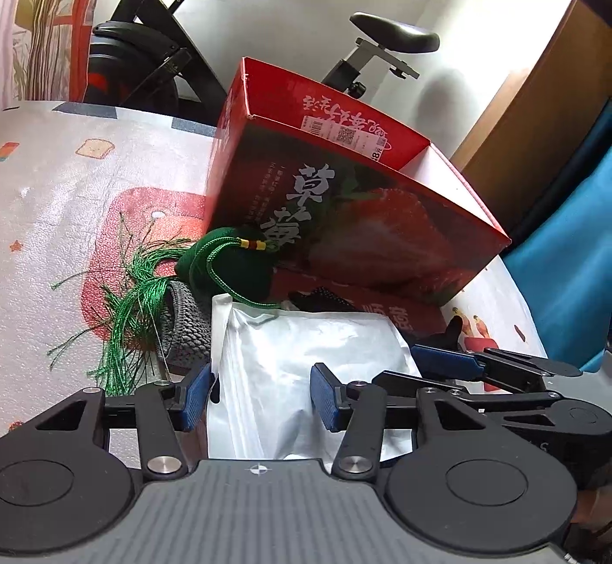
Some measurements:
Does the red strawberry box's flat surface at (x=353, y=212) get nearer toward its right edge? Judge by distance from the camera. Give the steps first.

Normal (right, down, forward): (0.13, 0.77, -0.63)
Result: nope

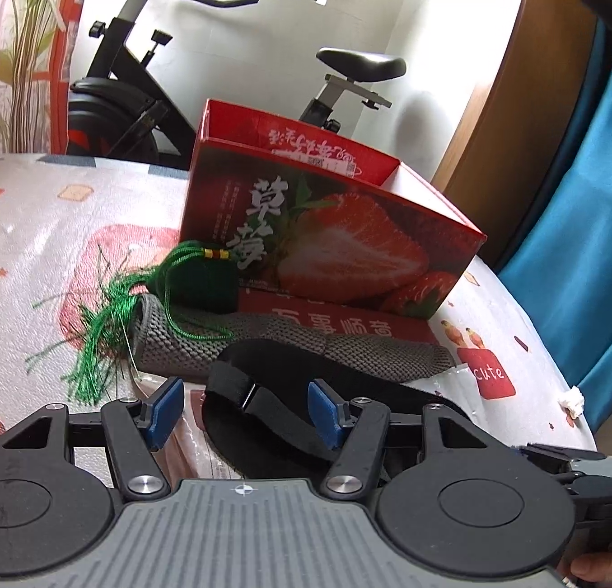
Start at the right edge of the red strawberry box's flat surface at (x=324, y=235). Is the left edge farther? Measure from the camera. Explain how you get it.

Normal (right, down, forward): (0.20, 0.65, -0.73)
Result: nope

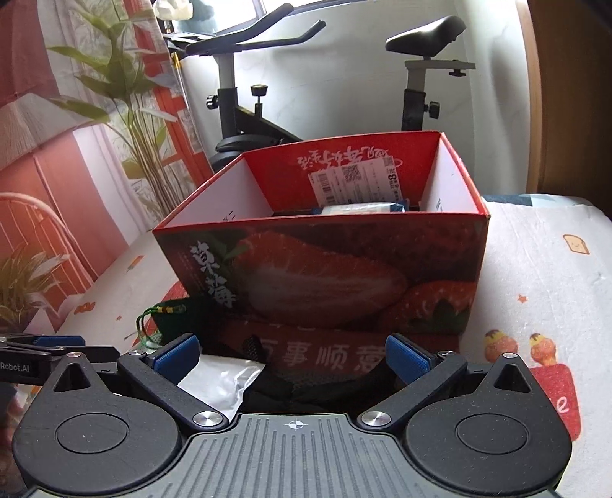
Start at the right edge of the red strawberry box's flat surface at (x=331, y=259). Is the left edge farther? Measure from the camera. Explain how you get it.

Normal (right, down, forward): (-0.28, 0.60, -0.75)
Result: yep

